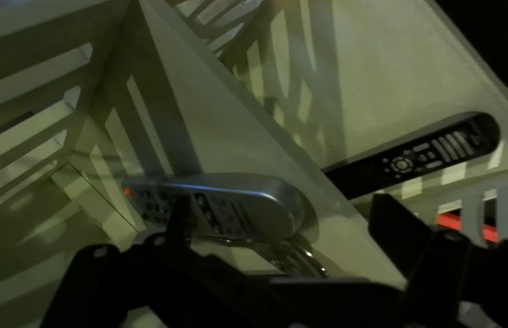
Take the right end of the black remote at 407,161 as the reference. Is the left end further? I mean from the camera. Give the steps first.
Ends: left 331,187; right 500,129
Axis, right to left (right, down, forward): [-0.61, 0.33, 0.72]
Result: Yes.
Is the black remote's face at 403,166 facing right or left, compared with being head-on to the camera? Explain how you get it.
Normal (right, down, forward): [-0.51, 0.54, -0.67]
Result: Left.
